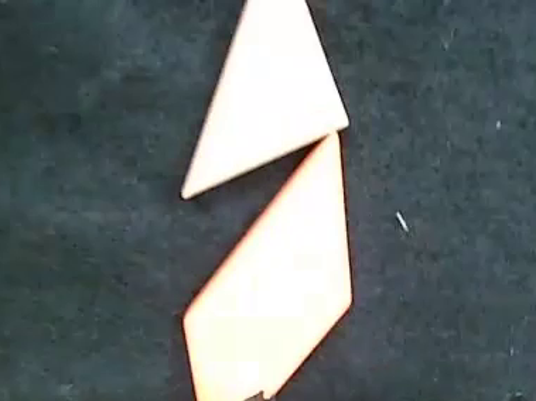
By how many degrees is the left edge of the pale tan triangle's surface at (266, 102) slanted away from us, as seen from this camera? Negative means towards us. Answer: -2
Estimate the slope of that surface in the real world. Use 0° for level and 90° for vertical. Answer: 0°.
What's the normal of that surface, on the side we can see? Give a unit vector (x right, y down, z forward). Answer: [0.03, 0.15, -0.99]
